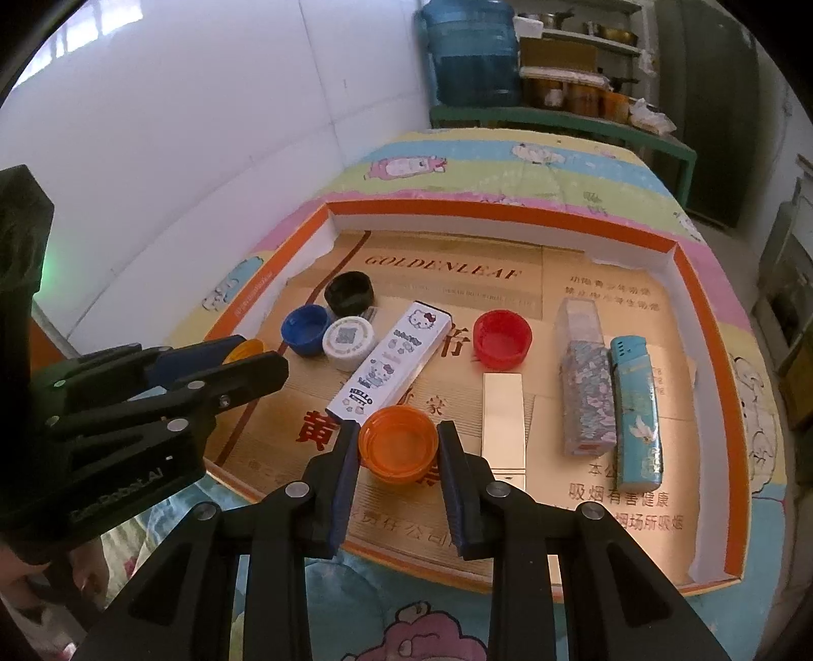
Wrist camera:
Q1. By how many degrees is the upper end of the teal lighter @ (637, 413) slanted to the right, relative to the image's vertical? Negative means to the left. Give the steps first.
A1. Ends: upper (625, 335); lower (640, 492)
Result: -5

